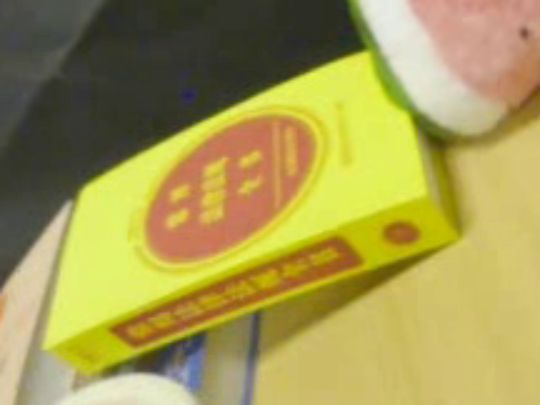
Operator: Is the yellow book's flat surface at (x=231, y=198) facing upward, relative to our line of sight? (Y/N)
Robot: Y
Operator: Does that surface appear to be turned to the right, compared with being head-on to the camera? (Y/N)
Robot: N
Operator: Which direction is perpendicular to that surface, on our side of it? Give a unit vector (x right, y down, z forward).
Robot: [-0.57, -0.57, -0.60]
